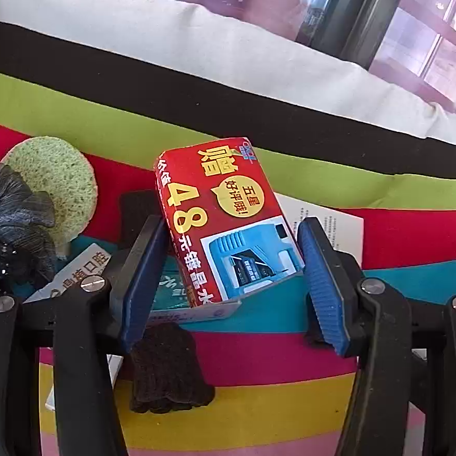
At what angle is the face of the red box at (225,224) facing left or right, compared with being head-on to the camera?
Right by 9°.
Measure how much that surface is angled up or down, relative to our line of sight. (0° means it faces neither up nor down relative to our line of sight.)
Up by 21°.
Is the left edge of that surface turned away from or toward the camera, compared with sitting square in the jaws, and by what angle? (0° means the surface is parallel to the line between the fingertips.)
Toward by 9°.
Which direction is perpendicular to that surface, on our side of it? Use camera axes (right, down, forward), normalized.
[0.16, -0.35, -0.92]
